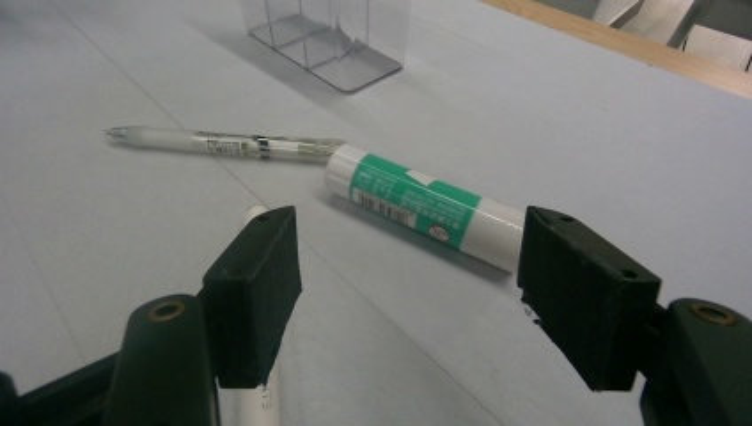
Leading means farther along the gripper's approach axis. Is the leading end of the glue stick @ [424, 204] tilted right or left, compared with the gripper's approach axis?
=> left
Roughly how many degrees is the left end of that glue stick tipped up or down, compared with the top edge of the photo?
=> 23 degrees up
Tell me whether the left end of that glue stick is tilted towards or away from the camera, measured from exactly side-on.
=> away
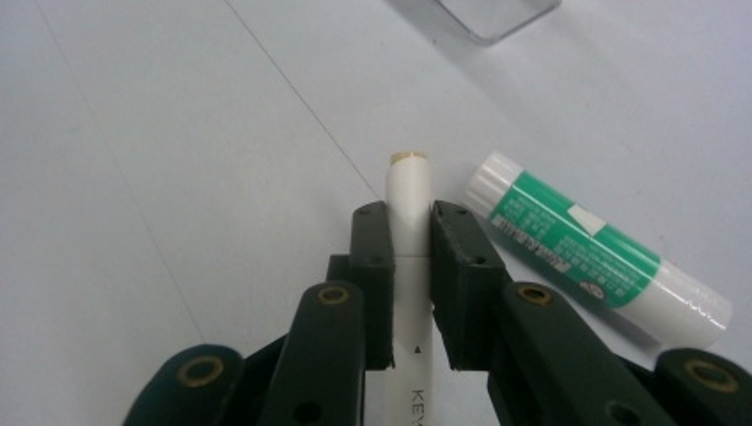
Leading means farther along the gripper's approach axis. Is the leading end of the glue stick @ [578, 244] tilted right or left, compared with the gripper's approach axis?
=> left
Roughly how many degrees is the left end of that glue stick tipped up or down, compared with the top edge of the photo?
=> 35 degrees up
